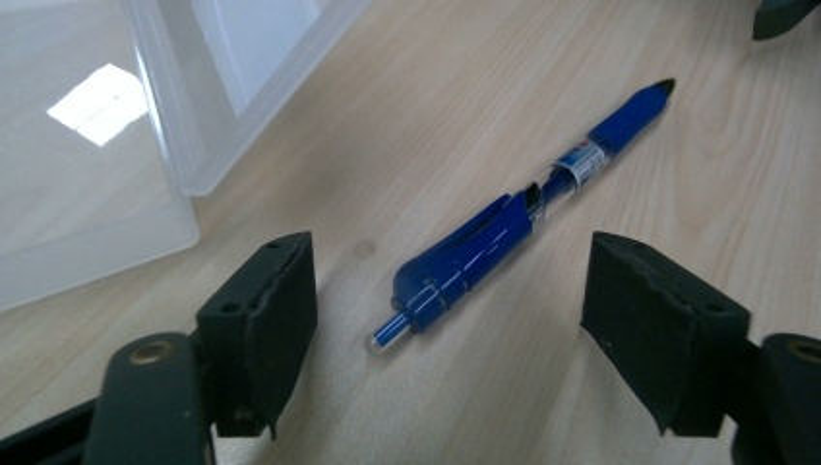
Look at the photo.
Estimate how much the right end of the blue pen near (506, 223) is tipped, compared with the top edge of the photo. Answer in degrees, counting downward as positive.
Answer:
-39
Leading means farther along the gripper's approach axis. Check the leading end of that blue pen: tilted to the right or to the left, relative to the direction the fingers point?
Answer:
Right.
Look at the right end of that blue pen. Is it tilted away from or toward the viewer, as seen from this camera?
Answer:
Away.
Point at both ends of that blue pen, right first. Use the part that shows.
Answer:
(677, 84) and (362, 341)
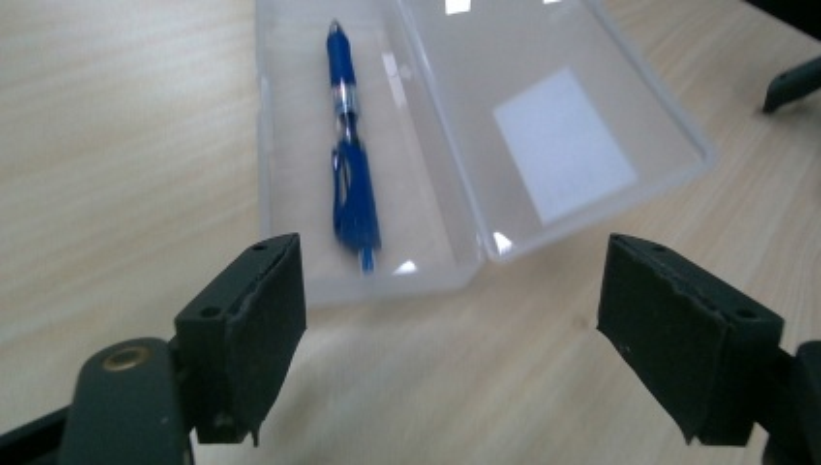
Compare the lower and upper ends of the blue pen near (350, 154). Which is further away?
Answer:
Upper.
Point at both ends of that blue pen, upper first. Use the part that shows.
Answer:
(338, 22) and (361, 273)
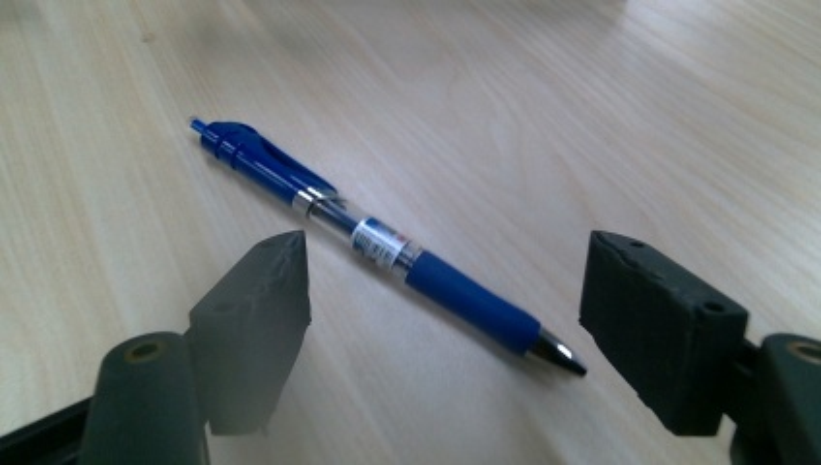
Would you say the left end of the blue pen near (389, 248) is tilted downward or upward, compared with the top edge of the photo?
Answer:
Up.
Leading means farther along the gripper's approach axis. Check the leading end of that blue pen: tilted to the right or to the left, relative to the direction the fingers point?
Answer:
Left.
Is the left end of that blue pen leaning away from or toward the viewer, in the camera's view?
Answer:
Away.
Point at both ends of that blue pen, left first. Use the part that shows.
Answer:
(194, 116) and (582, 376)
